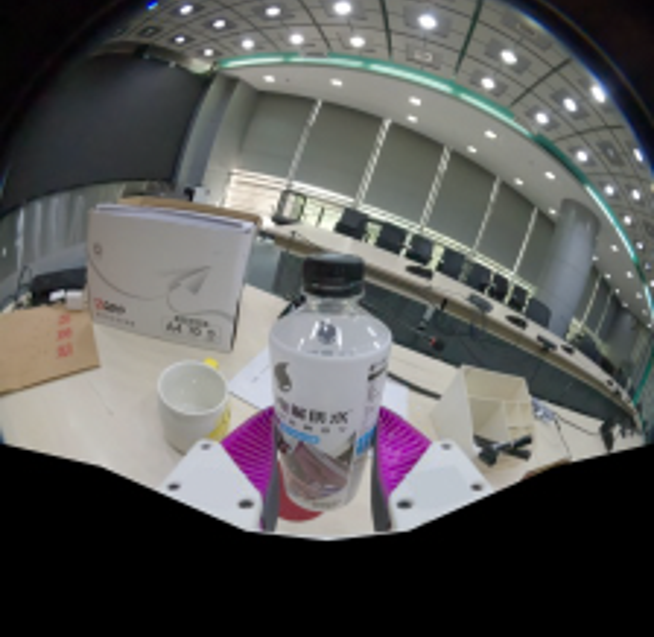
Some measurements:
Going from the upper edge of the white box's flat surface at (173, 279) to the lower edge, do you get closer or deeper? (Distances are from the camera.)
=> Deeper.
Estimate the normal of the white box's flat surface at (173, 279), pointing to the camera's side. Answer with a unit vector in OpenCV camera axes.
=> x=0.21, y=0.51, z=-0.83
